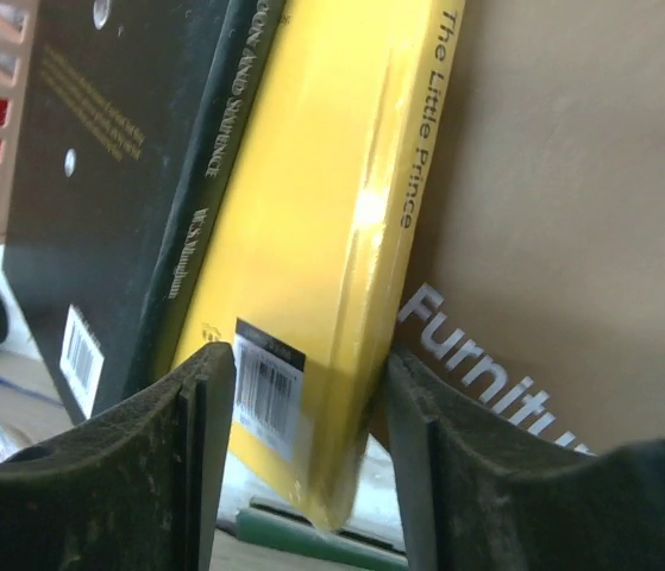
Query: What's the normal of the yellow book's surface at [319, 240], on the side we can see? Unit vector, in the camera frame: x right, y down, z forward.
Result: x=-0.66, y=0.03, z=-0.75
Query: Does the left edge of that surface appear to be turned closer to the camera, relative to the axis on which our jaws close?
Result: no
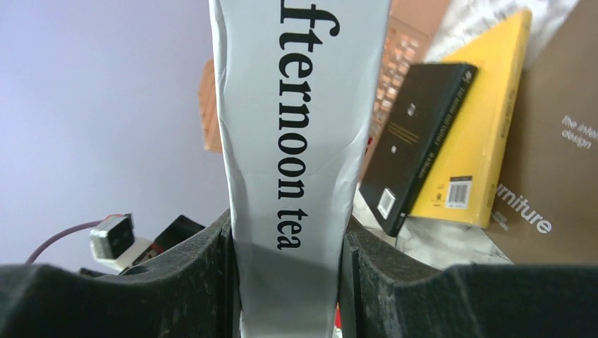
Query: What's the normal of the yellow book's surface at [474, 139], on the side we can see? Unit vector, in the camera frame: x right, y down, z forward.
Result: x=-0.94, y=-0.29, z=-0.18
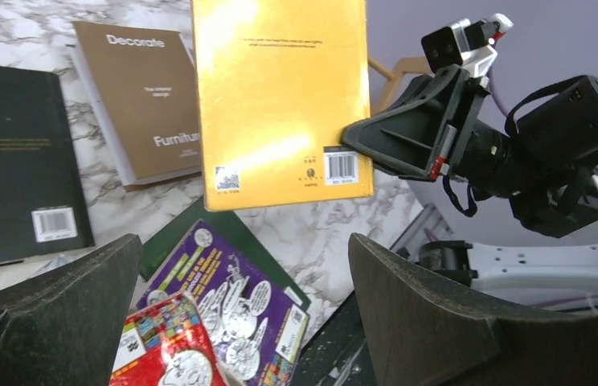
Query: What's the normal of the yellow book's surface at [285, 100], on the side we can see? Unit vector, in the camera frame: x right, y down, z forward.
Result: x=0.39, y=0.03, z=-0.92
